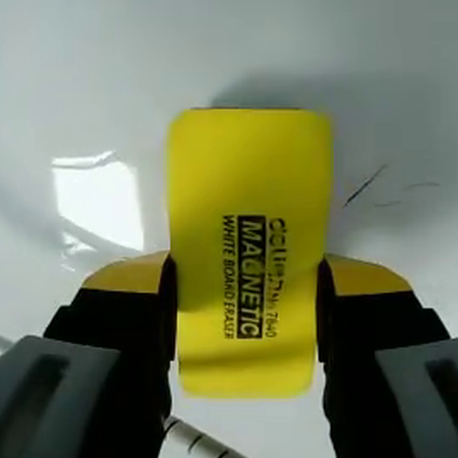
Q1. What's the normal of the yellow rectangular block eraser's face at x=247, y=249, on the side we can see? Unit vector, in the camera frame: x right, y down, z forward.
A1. (-0.03, 0.25, -0.97)

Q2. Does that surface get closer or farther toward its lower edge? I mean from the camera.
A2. farther

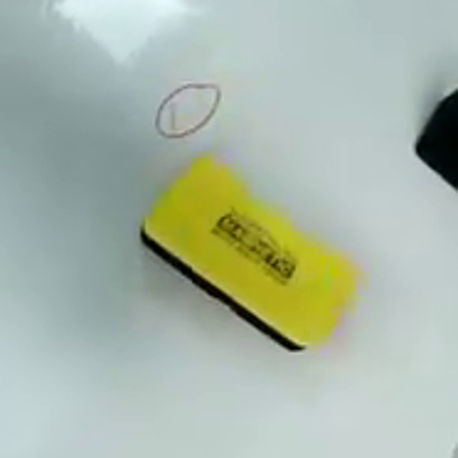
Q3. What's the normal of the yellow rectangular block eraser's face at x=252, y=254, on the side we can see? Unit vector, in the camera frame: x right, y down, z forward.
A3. (0.24, -0.34, -0.91)

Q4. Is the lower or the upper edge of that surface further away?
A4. the upper edge

